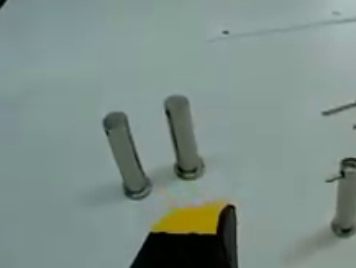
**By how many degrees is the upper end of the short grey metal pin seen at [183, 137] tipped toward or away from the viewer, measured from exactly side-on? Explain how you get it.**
Ends: upper [176, 95]; lower [192, 179]
Axis, lower to upper (right, down, forward): (-0.14, -0.79, -0.59)
Result: toward the viewer by 38°

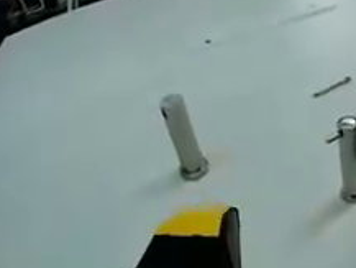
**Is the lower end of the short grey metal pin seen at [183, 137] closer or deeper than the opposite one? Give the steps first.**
Ends: lower [199, 178]; upper [169, 95]
Axis, upper to lower (right, down, forward): (0.30, 0.80, 0.52)
Result: deeper

